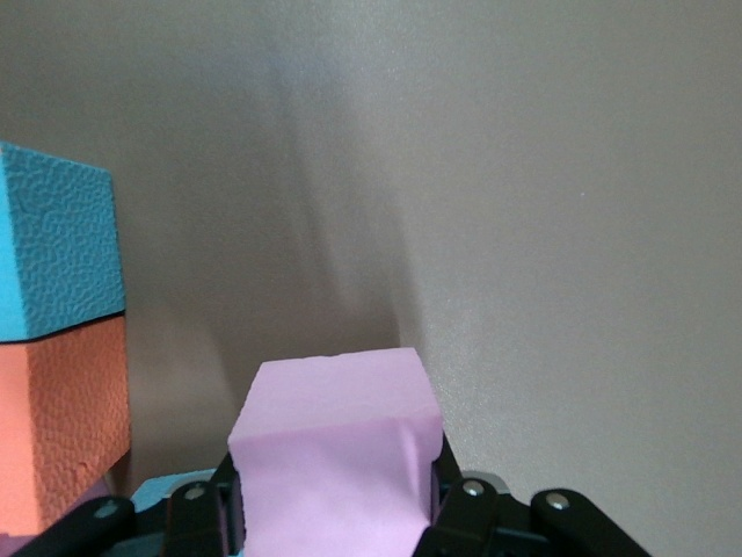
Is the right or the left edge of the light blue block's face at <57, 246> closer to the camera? left
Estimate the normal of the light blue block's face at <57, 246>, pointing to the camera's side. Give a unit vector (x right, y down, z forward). x=0.99, y=-0.09, z=0.05
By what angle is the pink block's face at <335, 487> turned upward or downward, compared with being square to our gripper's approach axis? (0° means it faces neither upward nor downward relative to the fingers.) 8° down
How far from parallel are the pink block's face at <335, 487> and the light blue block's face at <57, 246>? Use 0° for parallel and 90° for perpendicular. 89°
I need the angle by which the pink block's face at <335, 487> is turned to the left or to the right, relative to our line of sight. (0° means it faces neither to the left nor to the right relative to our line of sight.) 2° right
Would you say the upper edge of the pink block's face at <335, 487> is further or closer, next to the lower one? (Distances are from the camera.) closer
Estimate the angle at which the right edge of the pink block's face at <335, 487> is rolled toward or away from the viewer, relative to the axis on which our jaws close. 5° away
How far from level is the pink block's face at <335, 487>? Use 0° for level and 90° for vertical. 11°
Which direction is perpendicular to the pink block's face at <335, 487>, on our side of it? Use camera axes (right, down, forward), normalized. x=0.09, y=0.25, z=-0.96
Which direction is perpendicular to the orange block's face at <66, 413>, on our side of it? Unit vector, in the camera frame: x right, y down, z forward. x=1.00, y=-0.02, z=0.02
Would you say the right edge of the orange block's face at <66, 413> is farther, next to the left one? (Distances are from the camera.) yep
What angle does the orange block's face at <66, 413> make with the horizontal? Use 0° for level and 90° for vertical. 88°
